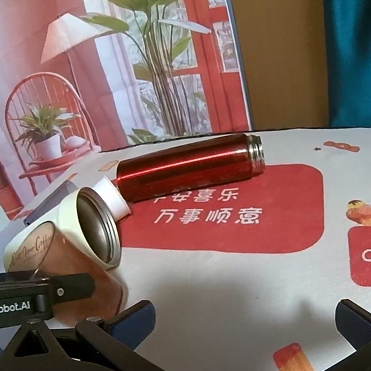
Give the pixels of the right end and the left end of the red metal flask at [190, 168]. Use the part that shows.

[263, 153] and [117, 186]

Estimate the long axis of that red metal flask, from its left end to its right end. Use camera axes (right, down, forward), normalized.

(0.95, -0.20, -0.23)

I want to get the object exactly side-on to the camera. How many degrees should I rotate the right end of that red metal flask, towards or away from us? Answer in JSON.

{"turn": "away", "degrees": 13}

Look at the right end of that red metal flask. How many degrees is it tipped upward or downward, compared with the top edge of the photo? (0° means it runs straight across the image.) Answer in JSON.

{"direction": "up", "degrees": 13}

